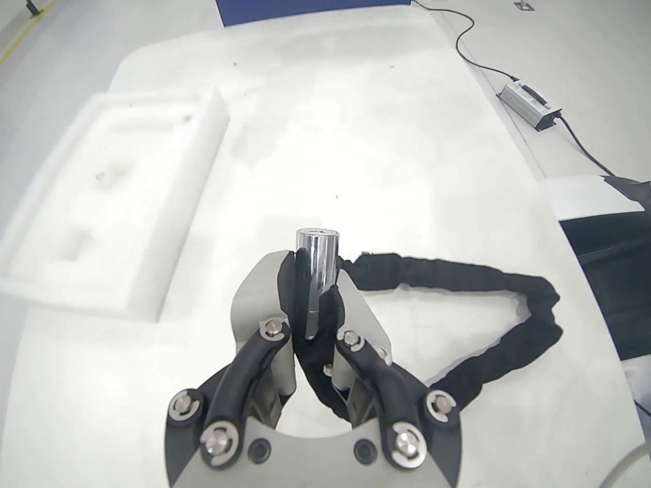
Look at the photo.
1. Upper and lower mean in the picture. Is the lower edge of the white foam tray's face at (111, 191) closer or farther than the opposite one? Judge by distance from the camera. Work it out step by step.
Normal (right, down, forward): (-0.04, -0.49, -0.87)
Result: Closer
